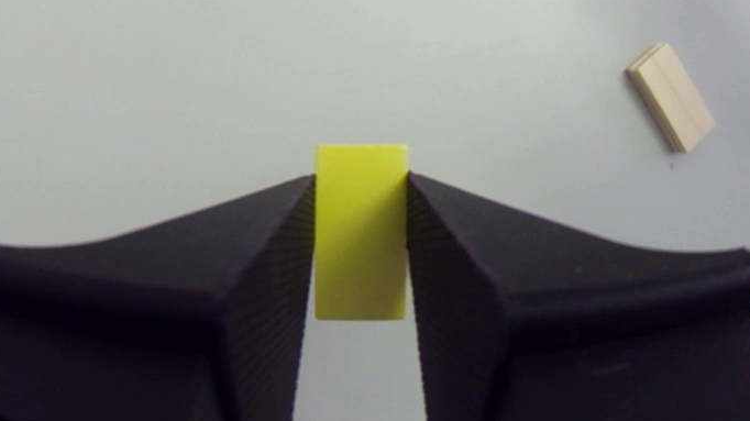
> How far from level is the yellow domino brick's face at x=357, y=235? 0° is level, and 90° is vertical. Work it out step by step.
Normal (right, down, forward): [0.06, 0.14, -0.99]
Up: [0.02, 0.10, -1.00]
Result: 3°
